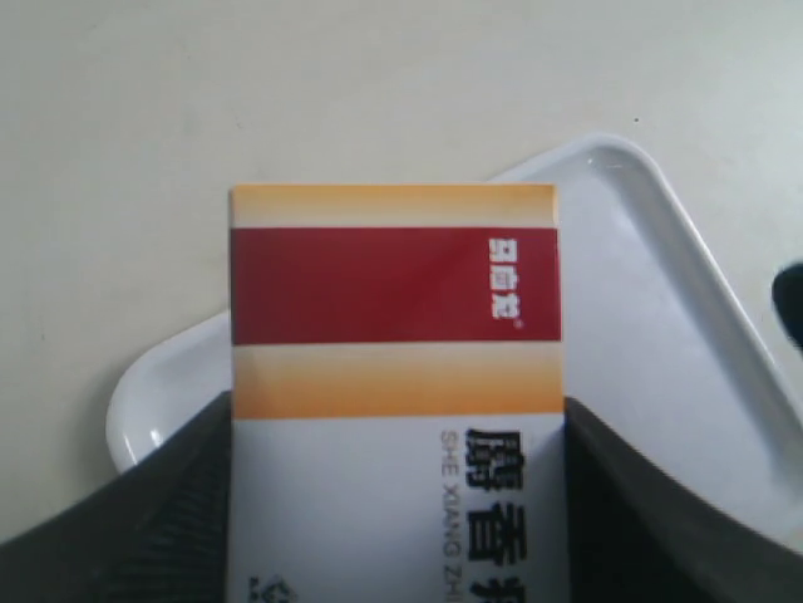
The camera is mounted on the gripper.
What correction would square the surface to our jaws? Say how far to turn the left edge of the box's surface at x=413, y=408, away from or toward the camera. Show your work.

Normal (right, down, forward): x=0.08, y=-0.07, z=-0.99
Line between the fingertips: x=1.00, y=0.00, z=0.00
Result: Turn it 4 degrees away from the camera

